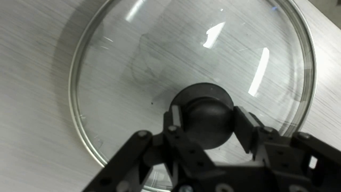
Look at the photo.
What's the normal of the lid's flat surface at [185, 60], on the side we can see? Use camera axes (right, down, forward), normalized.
(0.07, 0.34, -0.94)
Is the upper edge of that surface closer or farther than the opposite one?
Closer
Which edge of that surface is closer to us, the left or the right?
Left
